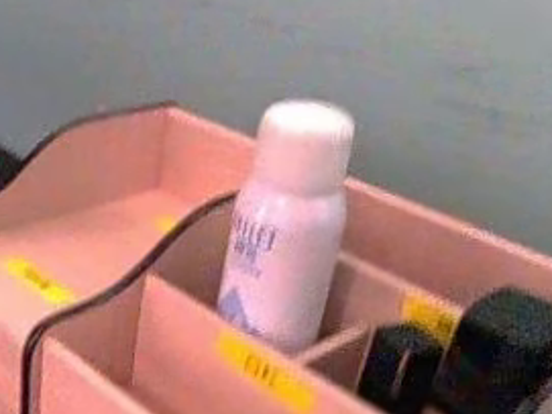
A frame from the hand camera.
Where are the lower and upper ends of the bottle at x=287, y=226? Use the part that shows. x=261, y=346 and x=314, y=101
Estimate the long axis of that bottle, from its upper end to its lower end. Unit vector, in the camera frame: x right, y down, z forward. [-0.18, 0.93, 0.32]
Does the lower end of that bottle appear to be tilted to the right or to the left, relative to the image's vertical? left
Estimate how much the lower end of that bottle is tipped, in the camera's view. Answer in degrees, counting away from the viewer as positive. 20
